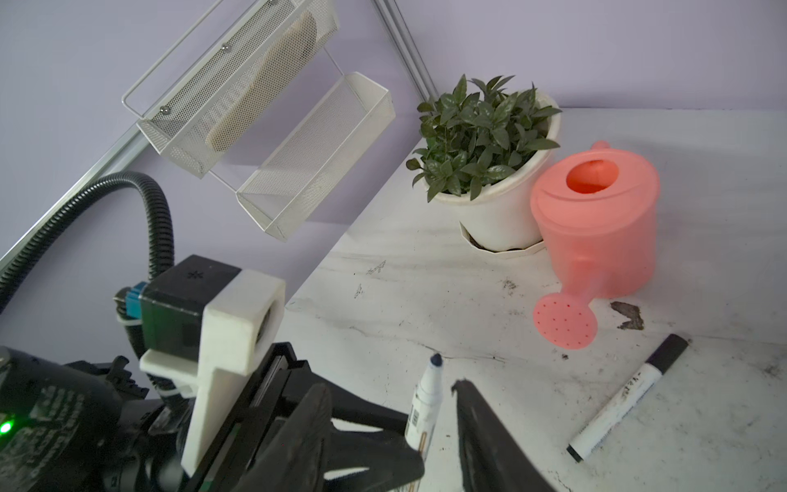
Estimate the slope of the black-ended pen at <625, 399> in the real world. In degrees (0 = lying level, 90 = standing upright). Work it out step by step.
Ends: upper <682, 338>; lower <572, 456>
Axis, lower to upper (right, down, forward): (0.71, -0.71, 0.00)
Up: (-0.55, -0.53, -0.64)
Result: 1 degree
